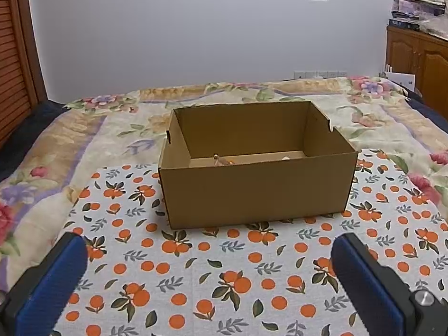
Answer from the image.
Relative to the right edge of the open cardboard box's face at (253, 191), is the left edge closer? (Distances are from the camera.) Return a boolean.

True

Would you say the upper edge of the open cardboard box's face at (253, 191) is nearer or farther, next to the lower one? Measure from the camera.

Nearer

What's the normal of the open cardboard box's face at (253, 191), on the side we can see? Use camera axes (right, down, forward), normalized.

x=0.08, y=0.57, z=-0.82

